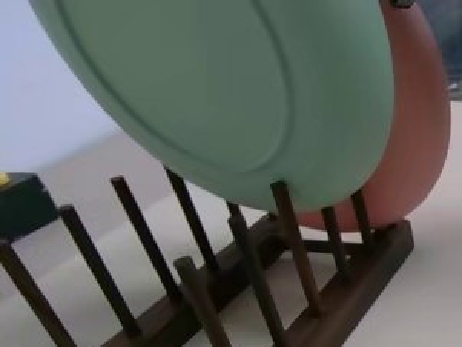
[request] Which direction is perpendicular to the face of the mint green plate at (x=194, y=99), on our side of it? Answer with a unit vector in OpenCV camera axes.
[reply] [-0.57, 0.45, -0.68]
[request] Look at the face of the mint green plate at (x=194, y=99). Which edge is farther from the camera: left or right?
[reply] left
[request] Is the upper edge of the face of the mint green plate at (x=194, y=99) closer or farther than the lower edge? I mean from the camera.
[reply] closer
